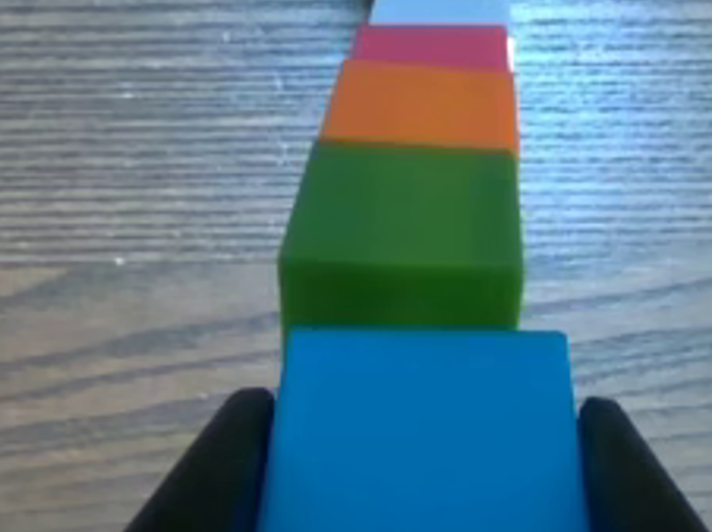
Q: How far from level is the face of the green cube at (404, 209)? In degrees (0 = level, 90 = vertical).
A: 87 deg.
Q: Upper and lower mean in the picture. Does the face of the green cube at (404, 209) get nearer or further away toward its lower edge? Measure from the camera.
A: Nearer.
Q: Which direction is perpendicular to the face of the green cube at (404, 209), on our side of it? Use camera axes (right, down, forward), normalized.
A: (0.00, -0.81, -0.59)
